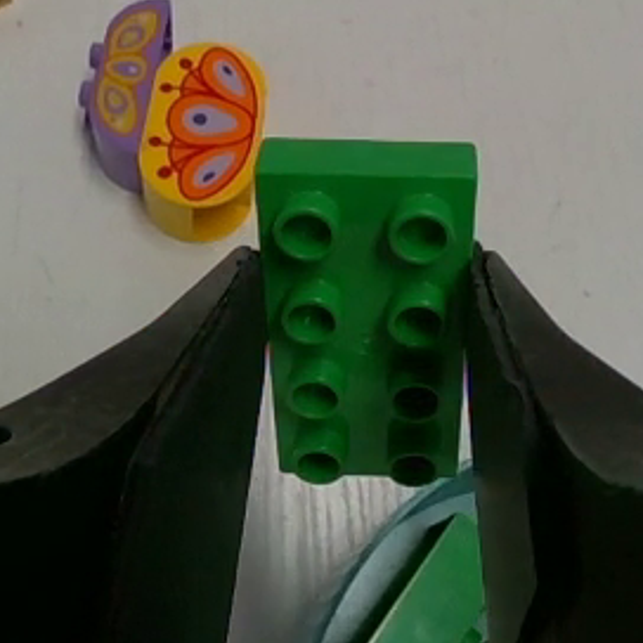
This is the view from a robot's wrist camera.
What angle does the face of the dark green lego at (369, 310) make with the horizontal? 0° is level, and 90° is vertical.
58°
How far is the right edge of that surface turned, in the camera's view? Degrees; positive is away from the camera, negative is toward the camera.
-2
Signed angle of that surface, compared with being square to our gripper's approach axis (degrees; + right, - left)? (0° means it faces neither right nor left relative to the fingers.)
1
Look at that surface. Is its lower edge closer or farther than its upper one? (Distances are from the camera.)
farther
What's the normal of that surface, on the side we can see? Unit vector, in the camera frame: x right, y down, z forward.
[-0.07, 0.63, -0.77]
